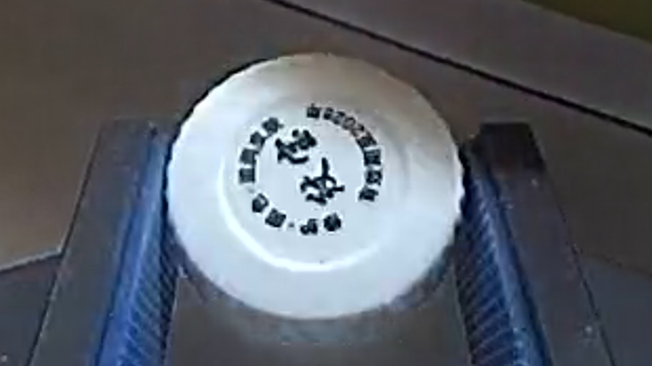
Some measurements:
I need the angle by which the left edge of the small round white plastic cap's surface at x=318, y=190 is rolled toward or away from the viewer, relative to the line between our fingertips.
3° away from the viewer
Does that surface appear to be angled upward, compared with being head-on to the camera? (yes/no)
yes
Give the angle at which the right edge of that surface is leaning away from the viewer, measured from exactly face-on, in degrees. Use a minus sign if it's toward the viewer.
-2
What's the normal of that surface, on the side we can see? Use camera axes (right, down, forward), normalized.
(-0.03, -0.44, -0.90)
